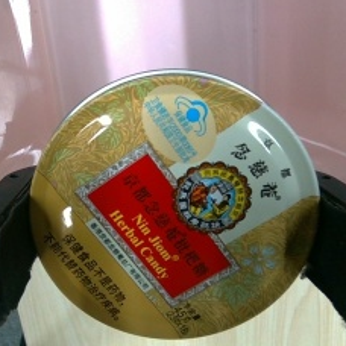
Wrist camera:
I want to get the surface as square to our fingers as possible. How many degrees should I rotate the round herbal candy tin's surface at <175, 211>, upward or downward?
turn it 3 deg down

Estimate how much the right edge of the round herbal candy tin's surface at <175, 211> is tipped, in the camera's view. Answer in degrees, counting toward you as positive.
-5

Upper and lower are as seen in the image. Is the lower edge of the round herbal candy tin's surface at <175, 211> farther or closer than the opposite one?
farther

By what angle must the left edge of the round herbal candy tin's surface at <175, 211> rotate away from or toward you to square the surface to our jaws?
turn it 2 deg toward me

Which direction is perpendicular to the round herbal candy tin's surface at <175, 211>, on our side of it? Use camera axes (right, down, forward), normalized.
x=0.07, y=0.27, z=-0.96

